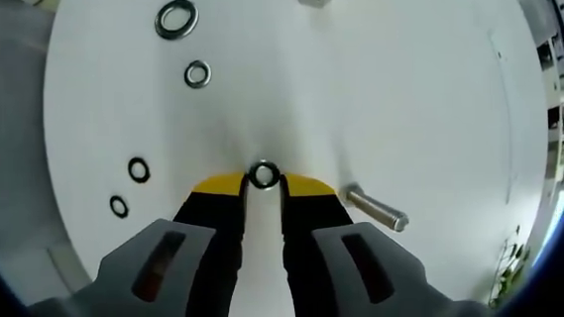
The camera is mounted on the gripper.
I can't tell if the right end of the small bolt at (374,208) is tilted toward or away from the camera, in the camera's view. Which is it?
Toward
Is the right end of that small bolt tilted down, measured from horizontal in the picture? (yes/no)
Yes
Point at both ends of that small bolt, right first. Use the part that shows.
(404,227) and (343,188)
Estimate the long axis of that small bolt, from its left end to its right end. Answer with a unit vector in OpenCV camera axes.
(0.11, 0.14, -0.98)
